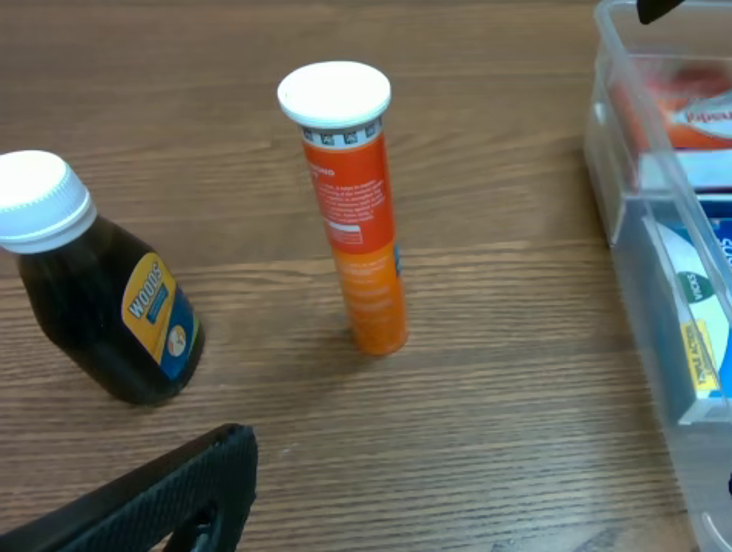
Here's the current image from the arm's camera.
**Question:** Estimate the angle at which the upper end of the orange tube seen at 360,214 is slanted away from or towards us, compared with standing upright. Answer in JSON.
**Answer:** {"direction": "none", "degrees": 0}

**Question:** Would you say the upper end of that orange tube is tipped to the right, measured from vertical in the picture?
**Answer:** no

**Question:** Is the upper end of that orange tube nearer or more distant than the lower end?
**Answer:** nearer

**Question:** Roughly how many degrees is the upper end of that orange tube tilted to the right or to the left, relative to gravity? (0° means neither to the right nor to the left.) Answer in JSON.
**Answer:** {"direction": "left", "degrees": 1}

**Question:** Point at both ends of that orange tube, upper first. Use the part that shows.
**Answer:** 327,62 and 390,353

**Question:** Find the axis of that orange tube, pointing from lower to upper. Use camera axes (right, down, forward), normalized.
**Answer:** [-0.15, -0.65, -0.74]

